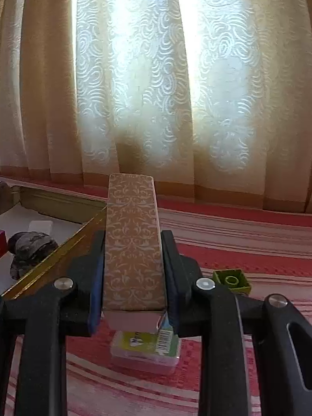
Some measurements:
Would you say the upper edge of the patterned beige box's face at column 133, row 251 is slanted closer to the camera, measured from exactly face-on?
No.
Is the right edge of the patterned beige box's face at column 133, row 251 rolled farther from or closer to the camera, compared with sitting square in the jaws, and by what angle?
0°.
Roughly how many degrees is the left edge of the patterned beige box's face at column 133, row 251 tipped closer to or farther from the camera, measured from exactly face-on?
1° closer.
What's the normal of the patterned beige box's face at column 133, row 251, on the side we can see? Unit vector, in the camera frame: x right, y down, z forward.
x=0.08, y=-0.66, z=-0.75
